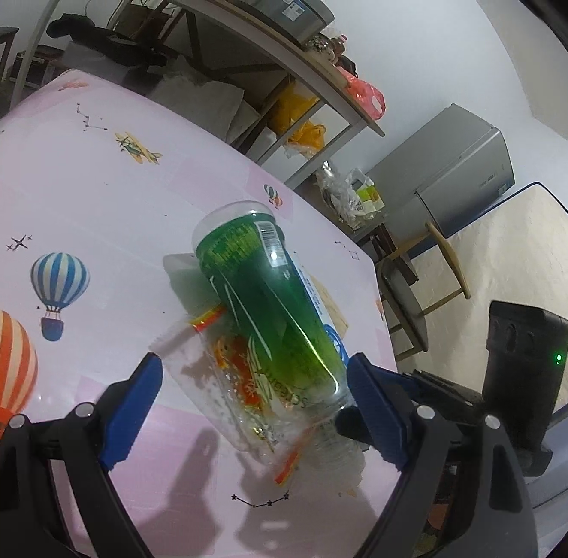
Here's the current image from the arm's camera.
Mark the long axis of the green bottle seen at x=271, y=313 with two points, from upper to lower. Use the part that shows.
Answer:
x=220, y=207 and x=321, y=419
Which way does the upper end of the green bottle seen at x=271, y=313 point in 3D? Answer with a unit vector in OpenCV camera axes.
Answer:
x=-0.44, y=-0.87, z=0.21
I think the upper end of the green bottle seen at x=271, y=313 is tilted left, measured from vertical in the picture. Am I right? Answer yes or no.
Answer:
Yes.
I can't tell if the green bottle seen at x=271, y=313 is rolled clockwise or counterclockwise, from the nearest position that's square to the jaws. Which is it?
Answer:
Counterclockwise.
